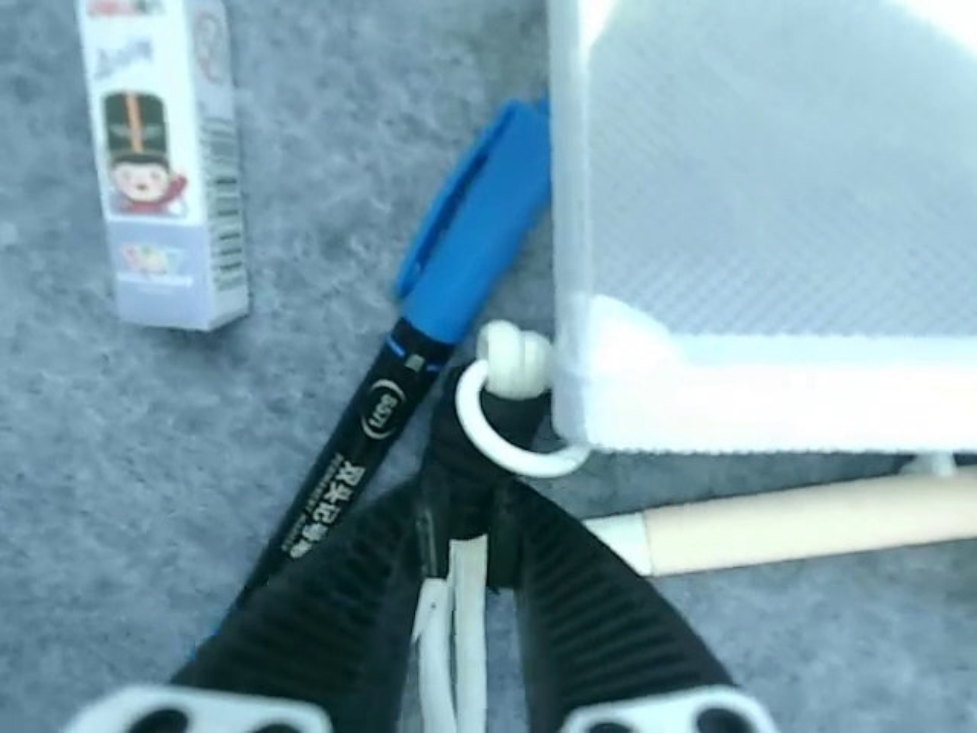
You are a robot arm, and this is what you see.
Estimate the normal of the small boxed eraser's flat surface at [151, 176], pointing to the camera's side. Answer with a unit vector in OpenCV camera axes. (-0.06, 0.35, -0.94)
